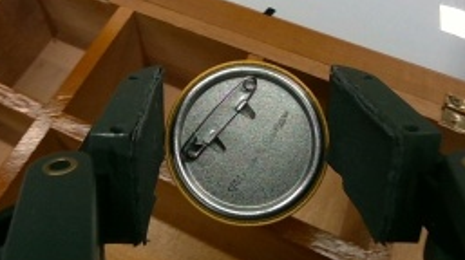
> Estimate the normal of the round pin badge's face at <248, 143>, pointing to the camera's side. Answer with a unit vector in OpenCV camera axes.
[0.03, -0.25, -0.97]
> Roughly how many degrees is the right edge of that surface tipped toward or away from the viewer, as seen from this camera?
4 degrees away from the viewer
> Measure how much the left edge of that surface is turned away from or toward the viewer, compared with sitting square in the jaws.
1 degree away from the viewer
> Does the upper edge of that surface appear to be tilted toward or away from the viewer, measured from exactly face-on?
away from the viewer
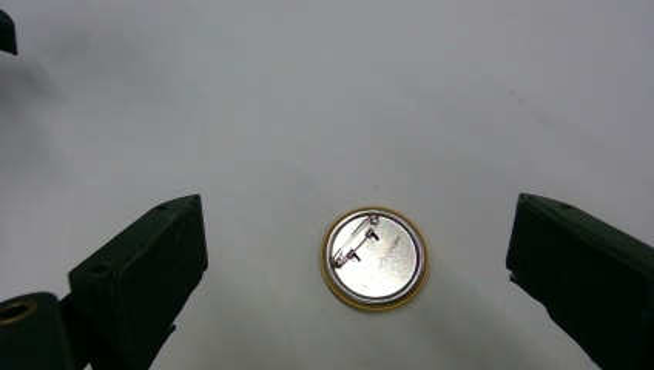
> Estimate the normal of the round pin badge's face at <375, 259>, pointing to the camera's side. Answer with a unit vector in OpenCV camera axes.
[-0.06, -0.51, -0.86]
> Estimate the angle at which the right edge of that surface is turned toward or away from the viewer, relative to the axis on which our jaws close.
4 degrees toward the viewer
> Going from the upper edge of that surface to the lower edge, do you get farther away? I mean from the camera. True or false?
false
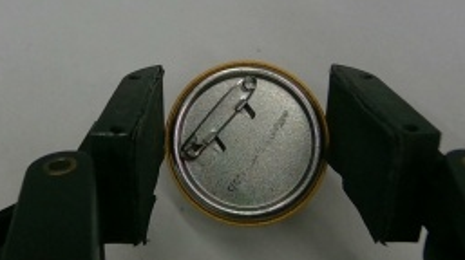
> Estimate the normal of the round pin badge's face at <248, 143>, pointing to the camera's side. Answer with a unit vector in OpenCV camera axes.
[-0.02, -0.13, -0.99]
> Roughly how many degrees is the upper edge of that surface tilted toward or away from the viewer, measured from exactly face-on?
6 degrees away from the viewer
